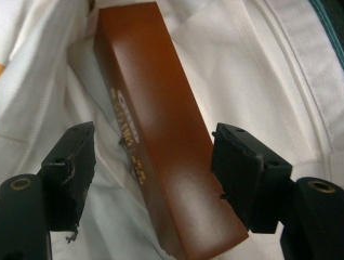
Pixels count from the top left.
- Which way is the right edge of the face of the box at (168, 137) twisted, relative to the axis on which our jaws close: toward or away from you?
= away
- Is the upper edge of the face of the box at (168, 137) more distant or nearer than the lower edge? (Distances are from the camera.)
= more distant
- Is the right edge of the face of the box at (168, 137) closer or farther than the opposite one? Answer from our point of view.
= farther
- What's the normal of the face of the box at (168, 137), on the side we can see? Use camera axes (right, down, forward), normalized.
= [0.35, -0.17, -0.92]
